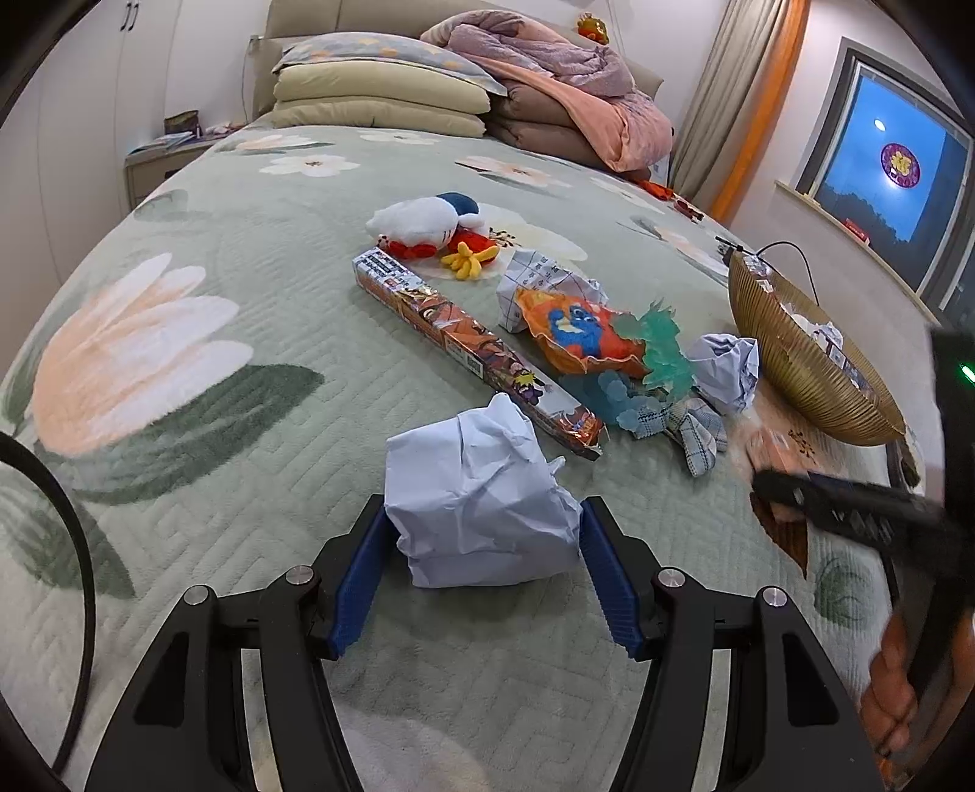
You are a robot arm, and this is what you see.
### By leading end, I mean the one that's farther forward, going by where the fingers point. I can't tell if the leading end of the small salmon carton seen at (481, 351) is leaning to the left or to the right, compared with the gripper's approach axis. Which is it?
To the left

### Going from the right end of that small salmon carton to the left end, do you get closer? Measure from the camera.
No

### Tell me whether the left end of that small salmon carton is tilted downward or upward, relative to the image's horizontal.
Upward

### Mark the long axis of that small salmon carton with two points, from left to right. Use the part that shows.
(355, 257) and (605, 449)

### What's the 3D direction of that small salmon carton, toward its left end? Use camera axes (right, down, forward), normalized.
x=-0.74, y=-0.61, z=0.29

